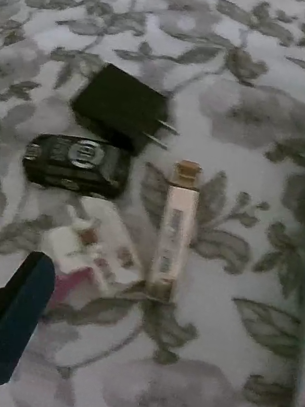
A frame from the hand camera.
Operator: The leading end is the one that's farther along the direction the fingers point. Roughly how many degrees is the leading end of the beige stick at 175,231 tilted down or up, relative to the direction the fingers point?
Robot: 51° up
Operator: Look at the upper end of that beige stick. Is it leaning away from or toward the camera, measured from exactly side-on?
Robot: Away
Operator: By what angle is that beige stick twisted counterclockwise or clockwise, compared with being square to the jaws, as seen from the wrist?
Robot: 15° clockwise
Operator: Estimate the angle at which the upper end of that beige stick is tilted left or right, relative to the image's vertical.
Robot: 12° right
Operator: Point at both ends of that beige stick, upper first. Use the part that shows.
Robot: 190,161 and 160,300
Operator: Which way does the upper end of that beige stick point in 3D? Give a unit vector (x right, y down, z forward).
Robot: [0.23, -0.94, 0.27]
